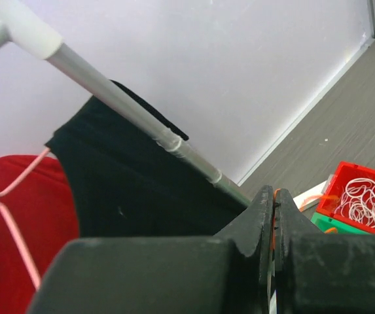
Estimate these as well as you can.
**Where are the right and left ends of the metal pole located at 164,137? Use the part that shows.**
250,203 and 54,51

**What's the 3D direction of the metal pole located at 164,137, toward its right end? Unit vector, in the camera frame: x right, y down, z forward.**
x=0.57, y=0.46, z=0.68

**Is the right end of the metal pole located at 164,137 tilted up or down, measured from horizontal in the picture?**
down

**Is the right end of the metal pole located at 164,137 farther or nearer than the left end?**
farther

